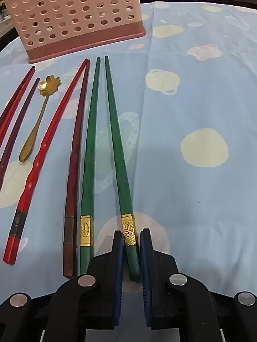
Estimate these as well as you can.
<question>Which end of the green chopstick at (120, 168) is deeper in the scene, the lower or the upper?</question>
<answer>the upper end</answer>
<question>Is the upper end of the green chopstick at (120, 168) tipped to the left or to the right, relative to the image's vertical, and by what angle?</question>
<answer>to the left by 8°</answer>
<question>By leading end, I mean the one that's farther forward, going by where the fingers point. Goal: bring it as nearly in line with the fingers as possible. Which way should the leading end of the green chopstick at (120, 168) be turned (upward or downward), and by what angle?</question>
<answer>turn it downward by 44°</answer>
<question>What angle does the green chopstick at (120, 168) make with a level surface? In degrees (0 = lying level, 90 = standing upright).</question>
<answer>0°</answer>
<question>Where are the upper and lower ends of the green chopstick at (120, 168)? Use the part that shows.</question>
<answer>(106, 55) and (137, 281)</answer>
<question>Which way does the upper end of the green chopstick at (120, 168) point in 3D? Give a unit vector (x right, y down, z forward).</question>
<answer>(-0.13, -0.81, 0.57)</answer>
